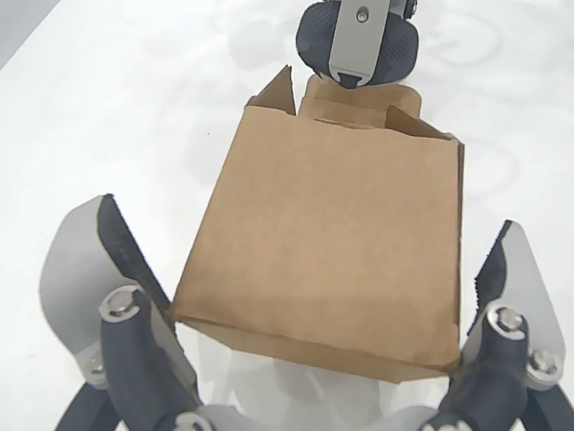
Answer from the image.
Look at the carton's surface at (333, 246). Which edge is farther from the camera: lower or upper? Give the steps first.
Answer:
Normal (right, down, forward): [-0.06, -0.42, -0.91]
Result: Upper.
